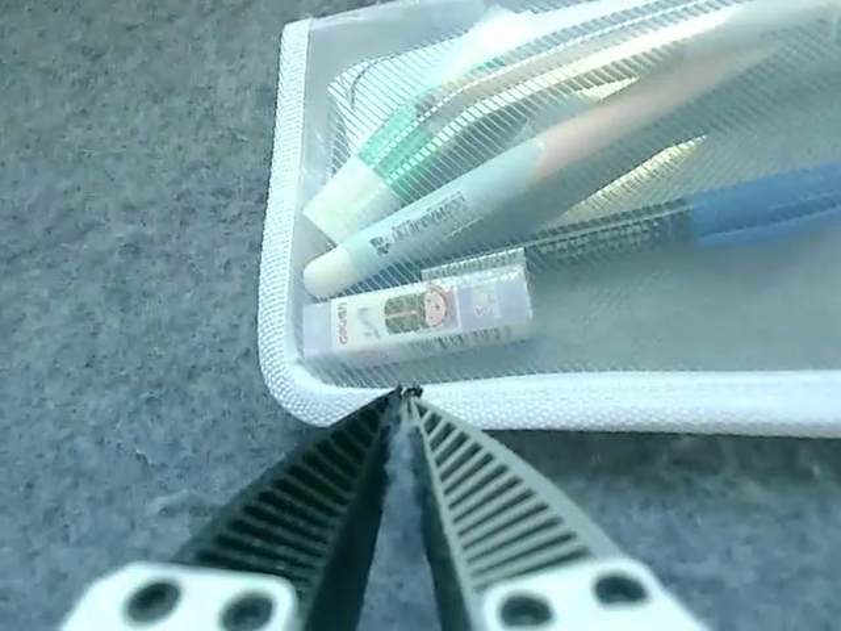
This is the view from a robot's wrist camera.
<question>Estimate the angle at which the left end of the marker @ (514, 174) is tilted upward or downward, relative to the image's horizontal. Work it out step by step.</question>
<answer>Ends: left (306, 287); right (769, 36)
Result: Downward by 28 degrees.</answer>
